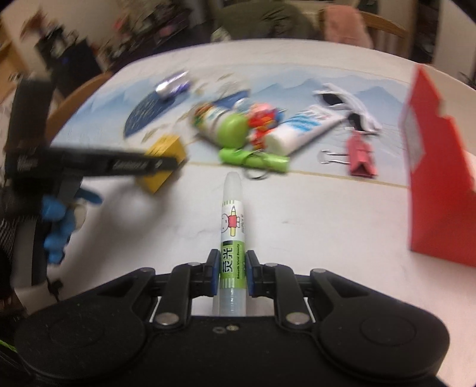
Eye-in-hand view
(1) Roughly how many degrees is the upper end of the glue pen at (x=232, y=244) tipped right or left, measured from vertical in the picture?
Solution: 1 degree left
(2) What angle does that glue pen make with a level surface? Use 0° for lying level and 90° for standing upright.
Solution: 5 degrees
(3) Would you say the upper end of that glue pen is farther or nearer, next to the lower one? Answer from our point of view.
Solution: farther
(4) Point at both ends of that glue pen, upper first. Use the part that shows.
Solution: (x=231, y=171) and (x=233, y=316)
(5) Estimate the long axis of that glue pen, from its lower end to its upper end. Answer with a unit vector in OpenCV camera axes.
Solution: [-0.02, -0.78, 0.62]
